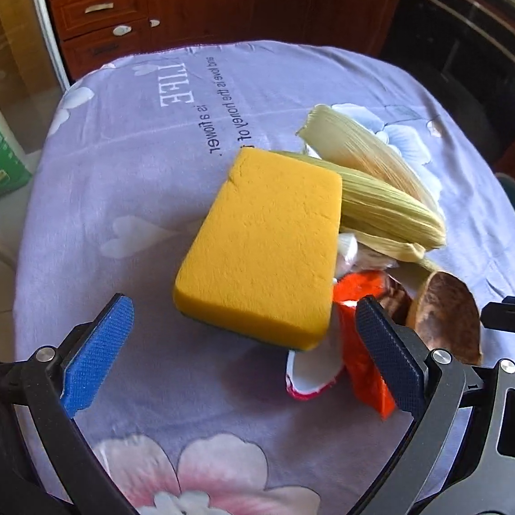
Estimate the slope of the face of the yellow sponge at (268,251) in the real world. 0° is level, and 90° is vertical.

7°

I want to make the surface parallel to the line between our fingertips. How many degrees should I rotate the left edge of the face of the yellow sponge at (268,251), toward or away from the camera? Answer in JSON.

{"turn": "away", "degrees": 5}

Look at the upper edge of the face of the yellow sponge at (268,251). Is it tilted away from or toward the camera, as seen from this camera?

Away

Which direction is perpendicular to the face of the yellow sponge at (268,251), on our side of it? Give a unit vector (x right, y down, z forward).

(0.15, -0.48, -0.86)

